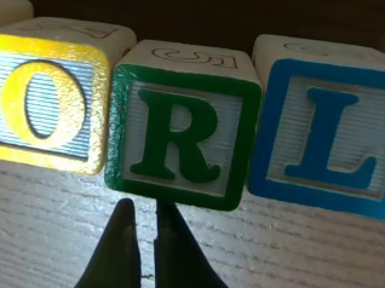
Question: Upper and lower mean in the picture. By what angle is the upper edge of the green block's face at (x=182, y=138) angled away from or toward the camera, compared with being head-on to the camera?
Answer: 22° toward

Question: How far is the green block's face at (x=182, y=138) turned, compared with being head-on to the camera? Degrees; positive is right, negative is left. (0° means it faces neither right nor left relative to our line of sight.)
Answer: -4

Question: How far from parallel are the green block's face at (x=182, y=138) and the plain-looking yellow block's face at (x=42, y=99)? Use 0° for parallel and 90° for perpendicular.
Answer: 3°

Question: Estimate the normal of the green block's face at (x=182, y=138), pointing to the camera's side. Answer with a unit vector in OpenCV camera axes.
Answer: x=-0.04, y=0.38, z=-0.92

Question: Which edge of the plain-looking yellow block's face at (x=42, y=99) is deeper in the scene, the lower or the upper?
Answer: Lower

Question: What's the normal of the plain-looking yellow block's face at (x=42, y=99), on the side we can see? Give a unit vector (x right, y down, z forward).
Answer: x=-0.06, y=0.42, z=-0.91

